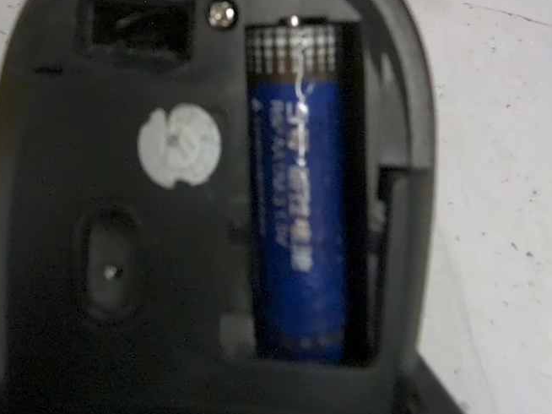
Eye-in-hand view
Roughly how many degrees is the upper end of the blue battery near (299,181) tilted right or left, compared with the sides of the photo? Left by 2°
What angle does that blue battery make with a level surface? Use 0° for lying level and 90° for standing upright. 17°
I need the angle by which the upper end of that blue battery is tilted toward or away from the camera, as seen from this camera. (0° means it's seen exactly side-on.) Toward the camera by 9°
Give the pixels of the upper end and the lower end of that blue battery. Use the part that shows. (294,21) and (304,361)
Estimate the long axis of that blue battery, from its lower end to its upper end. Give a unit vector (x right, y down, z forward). [-0.02, -0.98, -0.19]
